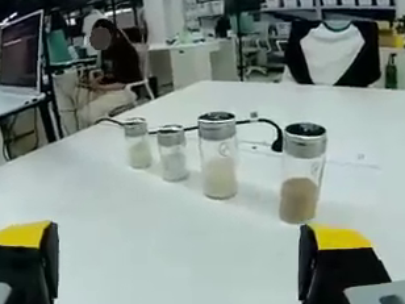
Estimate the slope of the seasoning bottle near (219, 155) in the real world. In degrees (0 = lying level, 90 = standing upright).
88°.

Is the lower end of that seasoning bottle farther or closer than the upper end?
Farther.

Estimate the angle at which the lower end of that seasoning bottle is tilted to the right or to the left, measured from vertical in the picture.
To the right by 3°.

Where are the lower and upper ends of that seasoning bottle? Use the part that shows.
(220, 198) and (216, 112)

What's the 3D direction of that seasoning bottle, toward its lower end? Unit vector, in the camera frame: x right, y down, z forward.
x=0.07, y=0.91, z=0.41

